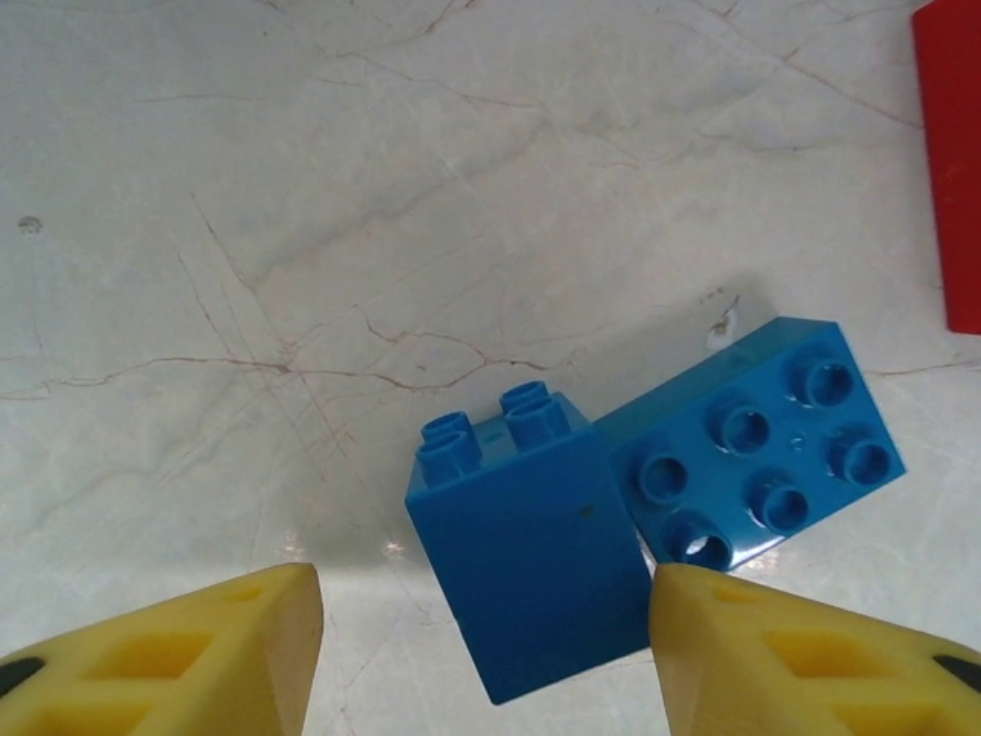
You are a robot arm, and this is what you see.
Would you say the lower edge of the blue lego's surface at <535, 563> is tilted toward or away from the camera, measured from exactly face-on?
away
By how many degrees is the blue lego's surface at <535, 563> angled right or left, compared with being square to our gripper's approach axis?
2° right
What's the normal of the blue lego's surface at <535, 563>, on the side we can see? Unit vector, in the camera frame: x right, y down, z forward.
x=0.05, y=0.12, z=-0.99
